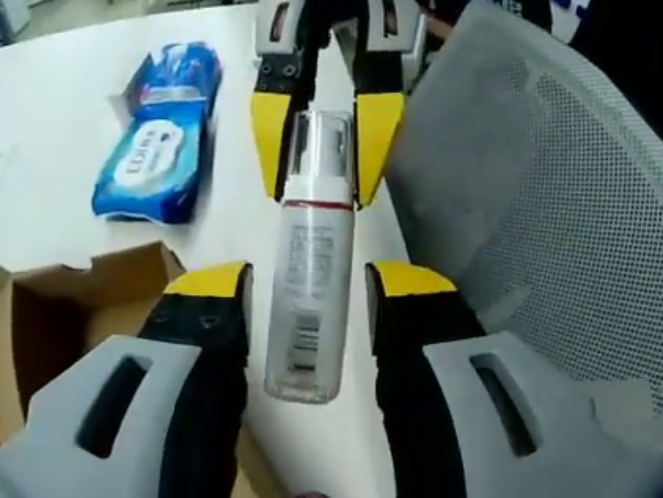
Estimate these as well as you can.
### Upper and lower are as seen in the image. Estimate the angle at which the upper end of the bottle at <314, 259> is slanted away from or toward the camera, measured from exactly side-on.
4 deg away.

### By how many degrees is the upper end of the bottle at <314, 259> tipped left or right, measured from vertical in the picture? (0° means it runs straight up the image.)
3 deg right.

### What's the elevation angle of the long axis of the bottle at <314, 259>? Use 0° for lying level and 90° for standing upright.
22 deg.

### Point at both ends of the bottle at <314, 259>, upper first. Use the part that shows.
<322, 112> and <305, 402>

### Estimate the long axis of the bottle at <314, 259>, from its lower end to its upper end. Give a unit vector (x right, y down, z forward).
[0.04, -1.00, 0.09]

